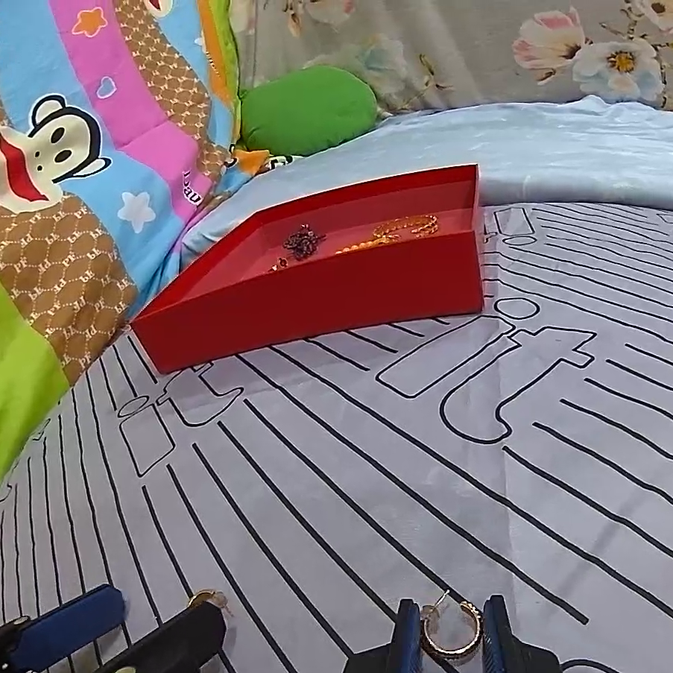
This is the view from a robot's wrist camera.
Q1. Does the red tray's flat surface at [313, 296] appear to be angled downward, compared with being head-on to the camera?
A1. Yes

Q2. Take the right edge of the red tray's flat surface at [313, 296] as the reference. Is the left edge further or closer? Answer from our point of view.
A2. Further

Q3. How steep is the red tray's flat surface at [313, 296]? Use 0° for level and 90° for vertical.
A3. 88 deg

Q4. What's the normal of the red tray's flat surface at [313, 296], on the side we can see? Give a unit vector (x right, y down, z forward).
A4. x=-0.22, y=0.56, z=-0.80

